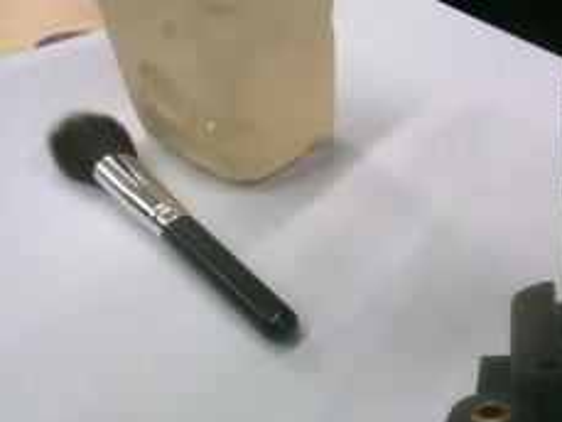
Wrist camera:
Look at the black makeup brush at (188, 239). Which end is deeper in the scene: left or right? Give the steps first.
Ends: right (289, 335); left (62, 119)
Axis, left to right (right, down, forward): x=0.58, y=0.55, z=-0.60
Result: the left end
